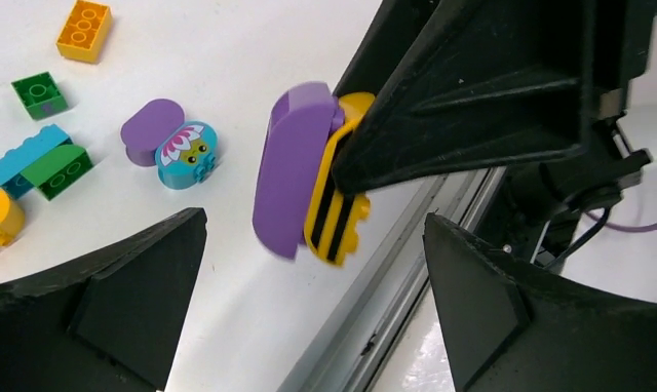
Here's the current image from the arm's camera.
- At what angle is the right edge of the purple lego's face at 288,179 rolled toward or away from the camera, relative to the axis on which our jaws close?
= 3° away
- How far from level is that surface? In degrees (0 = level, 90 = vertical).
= 51°
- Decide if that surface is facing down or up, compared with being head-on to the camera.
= down
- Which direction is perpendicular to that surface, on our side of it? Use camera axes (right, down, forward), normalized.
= (0.05, 0.45, -0.89)
